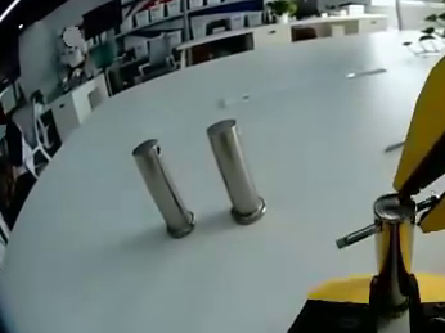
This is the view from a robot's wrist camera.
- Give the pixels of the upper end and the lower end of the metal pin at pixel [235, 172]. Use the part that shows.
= [220, 121] and [253, 221]
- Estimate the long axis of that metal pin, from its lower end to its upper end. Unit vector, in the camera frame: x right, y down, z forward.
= [-0.31, -0.85, -0.43]
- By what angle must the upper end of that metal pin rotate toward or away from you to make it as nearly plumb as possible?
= turn it toward me by 2°
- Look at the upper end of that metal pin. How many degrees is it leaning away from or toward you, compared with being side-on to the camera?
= toward by 29°
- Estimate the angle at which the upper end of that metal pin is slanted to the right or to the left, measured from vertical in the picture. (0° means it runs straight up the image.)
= left by 18°
